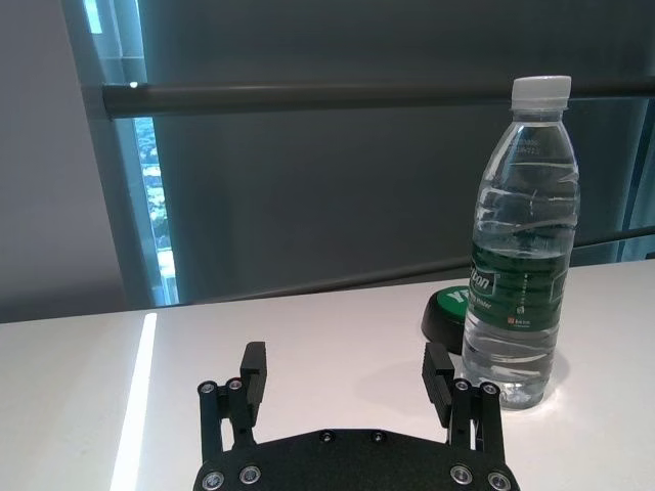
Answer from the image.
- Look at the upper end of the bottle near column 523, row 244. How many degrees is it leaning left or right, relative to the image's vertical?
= 7 deg right
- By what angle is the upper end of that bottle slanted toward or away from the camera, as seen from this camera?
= 15 deg toward the camera
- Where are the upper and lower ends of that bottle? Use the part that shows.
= column 543, row 76 and column 502, row 406
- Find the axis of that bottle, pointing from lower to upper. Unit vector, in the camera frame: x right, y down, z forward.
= [-0.01, -0.97, -0.26]
